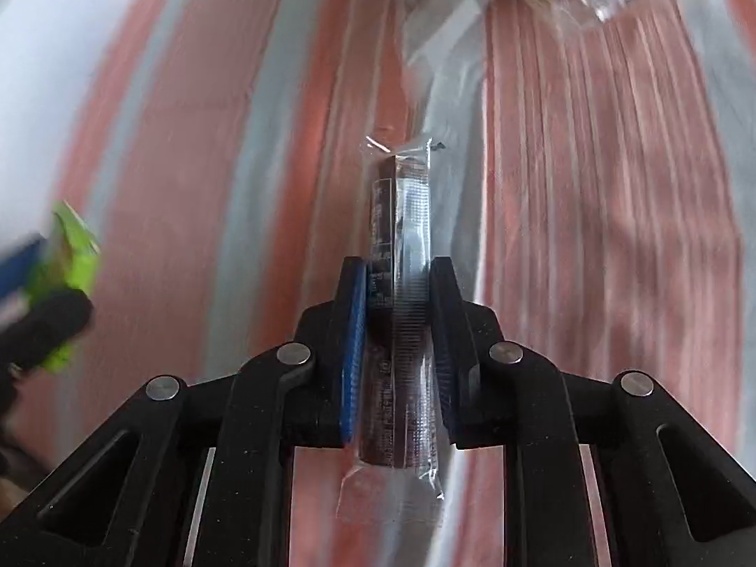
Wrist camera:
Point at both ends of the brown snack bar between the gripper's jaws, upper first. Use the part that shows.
399,141 and 397,477
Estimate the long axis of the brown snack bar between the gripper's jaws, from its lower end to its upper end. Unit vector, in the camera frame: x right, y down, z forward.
(0.02, -0.99, 0.14)
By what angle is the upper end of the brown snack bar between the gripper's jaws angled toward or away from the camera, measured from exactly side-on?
Away from the camera by 5 degrees.
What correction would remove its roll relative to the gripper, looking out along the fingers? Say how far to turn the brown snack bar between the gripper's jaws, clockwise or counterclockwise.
0 degrees.
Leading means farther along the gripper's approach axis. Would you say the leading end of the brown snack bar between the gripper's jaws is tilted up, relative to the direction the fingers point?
Yes.
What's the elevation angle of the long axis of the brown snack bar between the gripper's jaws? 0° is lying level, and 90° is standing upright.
1 degree.
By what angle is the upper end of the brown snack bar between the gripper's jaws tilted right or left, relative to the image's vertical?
0 degrees.
